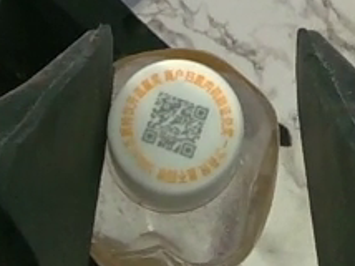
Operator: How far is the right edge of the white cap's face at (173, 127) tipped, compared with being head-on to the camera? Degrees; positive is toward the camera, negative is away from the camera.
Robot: 3
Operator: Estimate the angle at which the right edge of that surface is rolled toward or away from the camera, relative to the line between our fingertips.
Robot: 3° away from the camera
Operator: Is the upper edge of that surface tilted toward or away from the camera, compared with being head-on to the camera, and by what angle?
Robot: 5° away from the camera
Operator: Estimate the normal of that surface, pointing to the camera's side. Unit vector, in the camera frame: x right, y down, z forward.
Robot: [-0.04, -0.08, -1.00]
